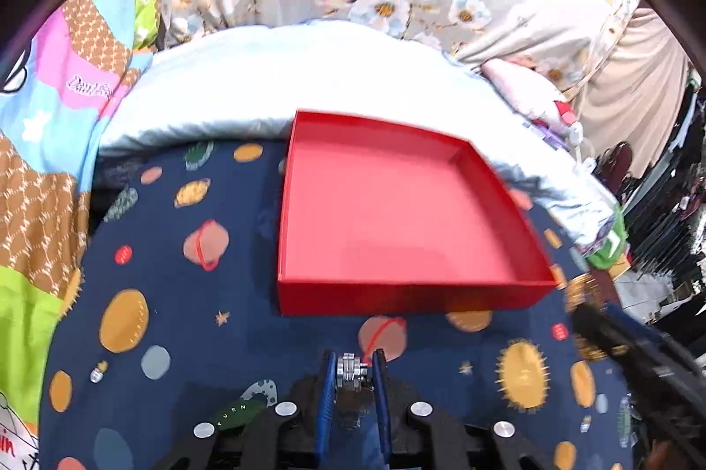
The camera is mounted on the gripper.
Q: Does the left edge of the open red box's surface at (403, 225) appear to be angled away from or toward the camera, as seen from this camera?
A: Toward
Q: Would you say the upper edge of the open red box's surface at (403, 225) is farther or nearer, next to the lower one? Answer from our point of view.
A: Farther
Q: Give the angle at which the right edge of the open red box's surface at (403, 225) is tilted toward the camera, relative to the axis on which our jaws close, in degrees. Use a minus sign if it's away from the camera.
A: -11
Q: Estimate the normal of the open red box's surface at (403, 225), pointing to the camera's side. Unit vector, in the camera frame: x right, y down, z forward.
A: [0.20, -0.65, -0.74]
